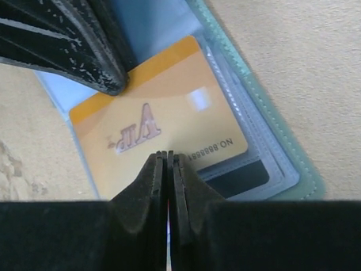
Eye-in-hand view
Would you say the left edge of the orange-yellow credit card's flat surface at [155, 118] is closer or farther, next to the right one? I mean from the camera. farther
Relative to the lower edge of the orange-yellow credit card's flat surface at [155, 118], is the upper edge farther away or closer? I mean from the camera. closer
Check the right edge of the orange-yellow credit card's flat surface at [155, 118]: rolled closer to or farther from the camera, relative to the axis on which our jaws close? closer
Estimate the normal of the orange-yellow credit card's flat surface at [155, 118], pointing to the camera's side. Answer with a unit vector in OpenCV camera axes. (-0.39, 0.21, -0.90)
